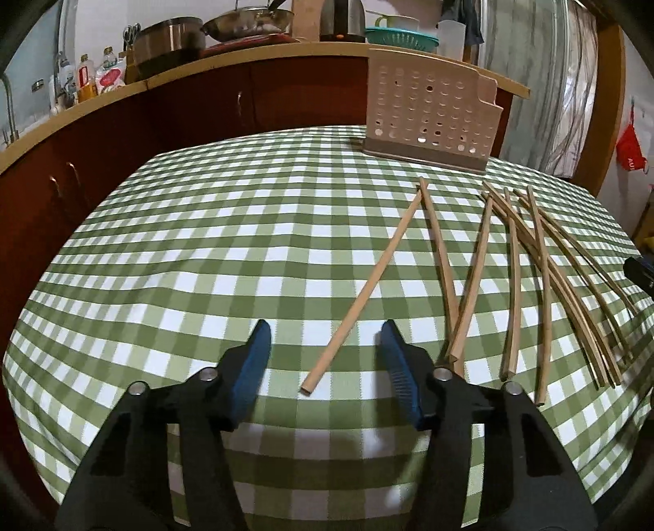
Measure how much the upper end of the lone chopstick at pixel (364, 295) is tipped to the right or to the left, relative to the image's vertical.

to the right by 30°

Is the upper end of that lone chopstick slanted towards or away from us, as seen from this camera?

away from us

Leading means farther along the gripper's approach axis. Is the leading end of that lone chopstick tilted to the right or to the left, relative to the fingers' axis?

to the right

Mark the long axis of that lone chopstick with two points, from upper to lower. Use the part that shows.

(419, 192) and (303, 394)

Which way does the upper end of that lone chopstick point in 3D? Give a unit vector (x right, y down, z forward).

[0.49, -0.62, 0.62]

